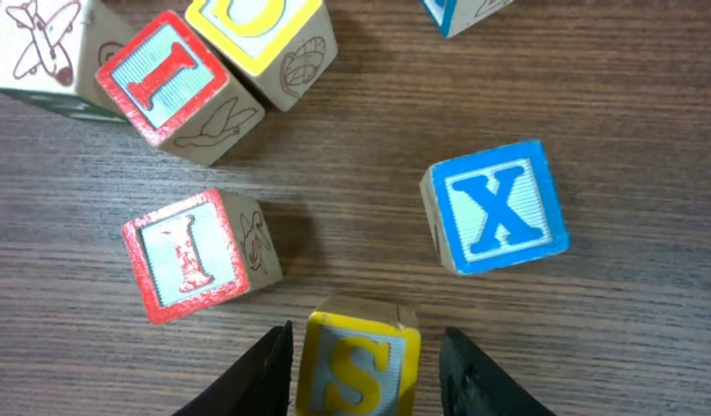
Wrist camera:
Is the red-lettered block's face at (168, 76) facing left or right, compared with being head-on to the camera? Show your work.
Normal (right, down, forward): x=-0.11, y=-0.04, z=-0.99
Result: left
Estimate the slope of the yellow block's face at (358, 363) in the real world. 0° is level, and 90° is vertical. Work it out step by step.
Normal (right, down, forward): x=-0.07, y=-0.12, z=-0.99
Up: x=-0.09, y=-0.07, z=-0.99
Result: 3°
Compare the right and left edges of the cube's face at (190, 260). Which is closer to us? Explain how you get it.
Normal (right, down, forward): x=-0.12, y=-0.11, z=-0.99
Result: the right edge
